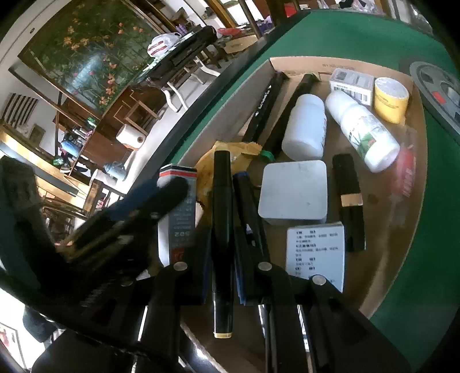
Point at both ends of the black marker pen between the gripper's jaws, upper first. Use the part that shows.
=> column 221, row 150 and column 224, row 338
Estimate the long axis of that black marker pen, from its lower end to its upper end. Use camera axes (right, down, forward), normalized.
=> [-0.04, -0.91, 0.42]
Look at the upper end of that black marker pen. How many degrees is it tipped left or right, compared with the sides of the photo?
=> left by 1°
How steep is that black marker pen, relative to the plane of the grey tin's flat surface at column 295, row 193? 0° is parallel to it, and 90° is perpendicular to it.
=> 5°
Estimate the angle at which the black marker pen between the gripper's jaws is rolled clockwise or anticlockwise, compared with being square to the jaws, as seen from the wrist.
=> anticlockwise by 1°
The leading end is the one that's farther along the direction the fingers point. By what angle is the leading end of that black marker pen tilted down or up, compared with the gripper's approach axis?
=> up by 51°
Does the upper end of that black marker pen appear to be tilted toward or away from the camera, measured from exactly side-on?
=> away
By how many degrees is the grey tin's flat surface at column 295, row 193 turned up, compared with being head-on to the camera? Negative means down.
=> 24
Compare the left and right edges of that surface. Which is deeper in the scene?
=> left
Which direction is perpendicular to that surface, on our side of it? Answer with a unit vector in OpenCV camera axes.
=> [-0.47, -0.43, -0.77]
